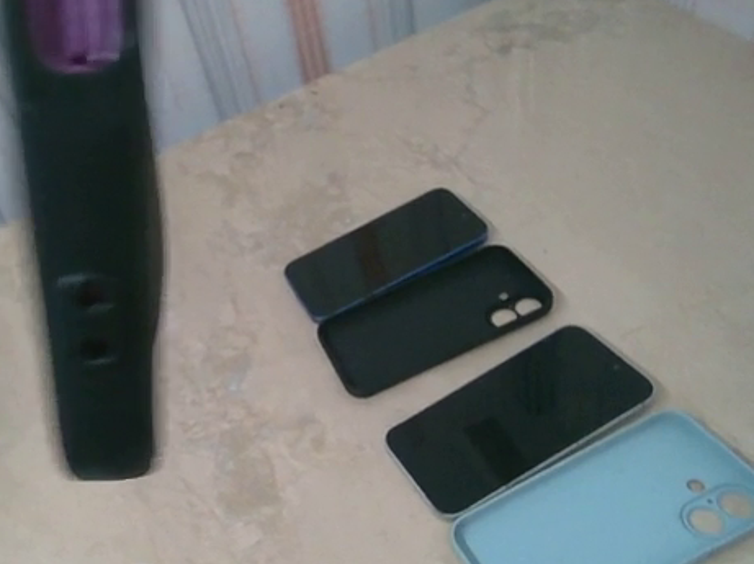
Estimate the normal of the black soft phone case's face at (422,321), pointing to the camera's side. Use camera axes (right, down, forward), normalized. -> (-0.13, -0.66, -0.74)
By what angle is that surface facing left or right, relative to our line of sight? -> 5 degrees left
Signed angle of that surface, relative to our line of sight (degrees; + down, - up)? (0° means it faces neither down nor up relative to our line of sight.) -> -38
